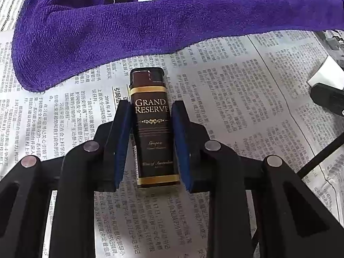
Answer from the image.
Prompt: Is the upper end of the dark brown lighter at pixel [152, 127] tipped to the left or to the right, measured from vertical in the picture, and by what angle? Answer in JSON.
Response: {"direction": "left", "degrees": 6}

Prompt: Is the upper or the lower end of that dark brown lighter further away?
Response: Upper.

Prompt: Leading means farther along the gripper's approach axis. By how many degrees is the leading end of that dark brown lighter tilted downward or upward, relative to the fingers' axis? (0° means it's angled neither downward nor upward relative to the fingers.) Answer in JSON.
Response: {"direction": "up", "degrees": 42}

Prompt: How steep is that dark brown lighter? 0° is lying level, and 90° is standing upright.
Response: 7°.

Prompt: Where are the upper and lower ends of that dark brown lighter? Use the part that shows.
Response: [146, 67] and [159, 186]

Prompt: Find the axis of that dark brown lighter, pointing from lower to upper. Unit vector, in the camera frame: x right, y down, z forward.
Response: x=-0.14, y=-0.97, z=0.19

